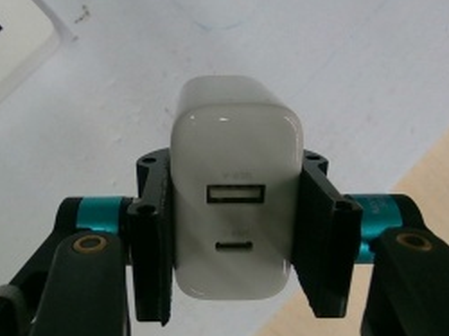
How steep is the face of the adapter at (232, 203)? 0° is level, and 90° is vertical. 17°
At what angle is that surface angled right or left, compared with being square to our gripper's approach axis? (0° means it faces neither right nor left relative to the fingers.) 1° right
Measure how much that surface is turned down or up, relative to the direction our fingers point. 0°
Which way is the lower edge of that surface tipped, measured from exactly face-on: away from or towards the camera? Away from the camera
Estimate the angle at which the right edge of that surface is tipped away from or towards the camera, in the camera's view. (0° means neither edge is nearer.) 7° away from the camera
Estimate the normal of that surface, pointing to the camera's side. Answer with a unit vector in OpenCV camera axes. [0.10, 0.28, -0.95]
